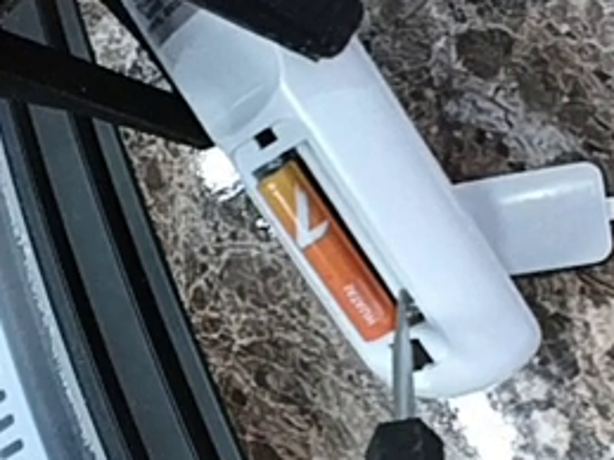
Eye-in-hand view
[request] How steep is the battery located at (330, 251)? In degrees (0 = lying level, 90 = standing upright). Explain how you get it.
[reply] Ends: lower (389, 335); upper (273, 166)
Axis, upper to lower (right, down, forward): x=0.56, y=0.82, z=0.10
Up: x=-0.48, y=-0.04, z=-0.87
Result: 23°.
